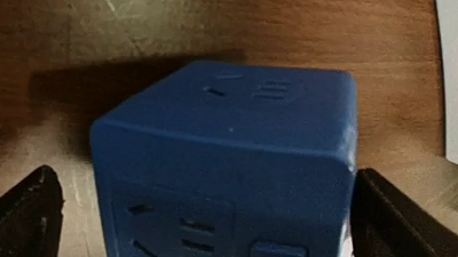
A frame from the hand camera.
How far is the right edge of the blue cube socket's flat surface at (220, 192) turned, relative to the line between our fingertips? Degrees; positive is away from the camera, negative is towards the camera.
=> -18
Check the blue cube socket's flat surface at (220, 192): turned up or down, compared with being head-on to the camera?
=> Down
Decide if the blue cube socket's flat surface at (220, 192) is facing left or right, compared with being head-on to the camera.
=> Left
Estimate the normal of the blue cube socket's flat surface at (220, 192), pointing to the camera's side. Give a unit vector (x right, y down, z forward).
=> (-0.25, 0.41, -0.88)
